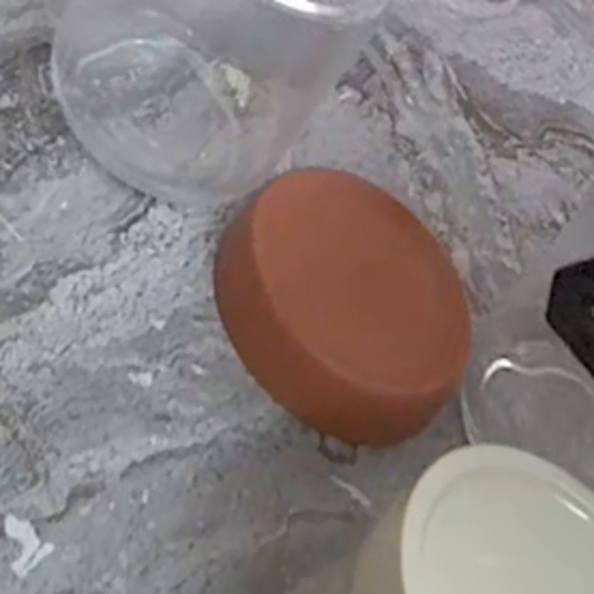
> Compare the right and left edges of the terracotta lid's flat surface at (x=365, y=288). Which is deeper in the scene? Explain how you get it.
Normal (right, down, forward): (0.51, -0.56, -0.66)
Result: Right.
